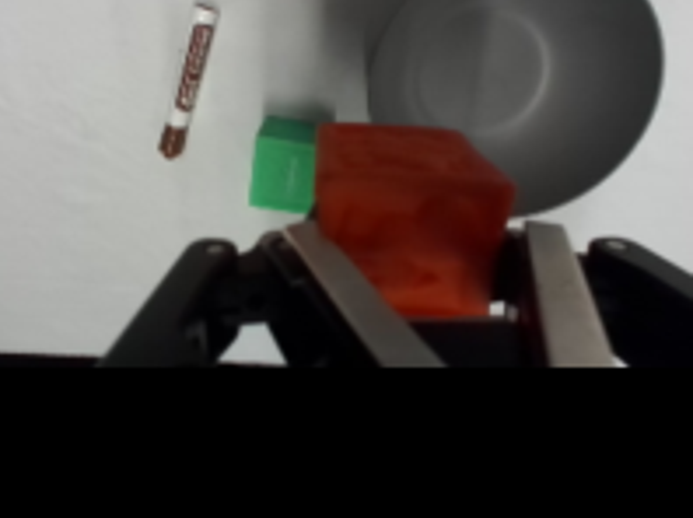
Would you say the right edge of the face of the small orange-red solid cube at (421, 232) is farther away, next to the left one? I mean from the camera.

yep

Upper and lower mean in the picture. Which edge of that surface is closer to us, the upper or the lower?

upper

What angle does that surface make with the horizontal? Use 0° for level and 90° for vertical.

6 degrees

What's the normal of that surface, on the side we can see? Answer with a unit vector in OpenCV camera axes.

x=0.10, y=0.49, z=-0.86

